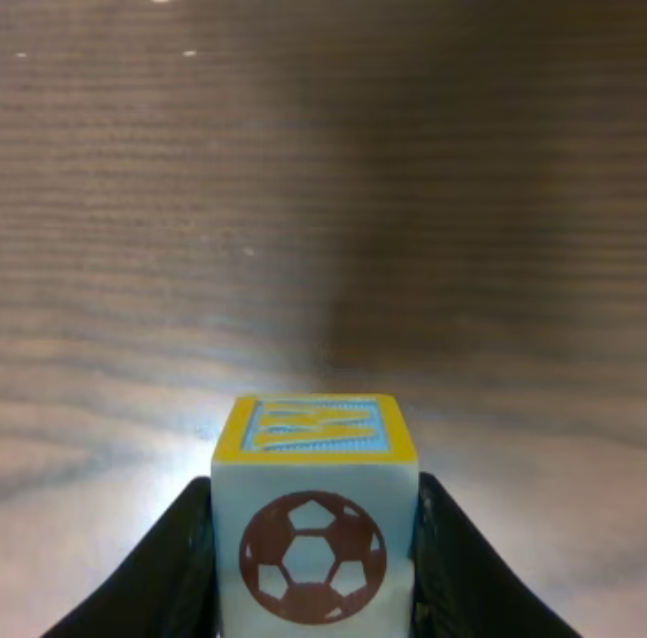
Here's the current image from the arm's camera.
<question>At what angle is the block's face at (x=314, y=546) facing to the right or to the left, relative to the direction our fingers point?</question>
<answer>Right by 1 deg.</answer>
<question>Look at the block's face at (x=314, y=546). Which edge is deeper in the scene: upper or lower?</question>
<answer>Lower.</answer>
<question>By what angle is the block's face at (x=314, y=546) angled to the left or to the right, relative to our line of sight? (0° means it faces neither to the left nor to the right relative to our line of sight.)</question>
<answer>Right by 2 deg.</answer>
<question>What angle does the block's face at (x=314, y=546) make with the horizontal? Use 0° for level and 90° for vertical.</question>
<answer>10 deg.</answer>
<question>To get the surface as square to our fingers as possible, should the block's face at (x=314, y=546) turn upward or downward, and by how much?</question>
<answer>Turn it down by 18 deg.</answer>
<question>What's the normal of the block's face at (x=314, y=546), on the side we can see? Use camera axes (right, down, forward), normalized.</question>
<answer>[0.05, 0.12, -0.99]</answer>
